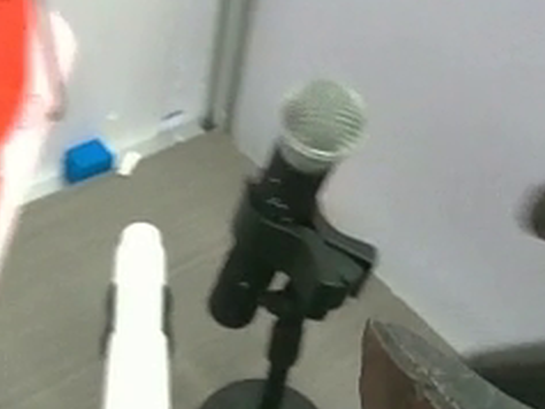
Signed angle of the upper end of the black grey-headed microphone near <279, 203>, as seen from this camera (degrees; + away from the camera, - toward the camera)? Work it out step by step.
Ends: upper <337, 82>; lower <221, 323>
Axis, lower to upper (right, down, forward): (0.31, -0.65, -0.70)
Result: -45
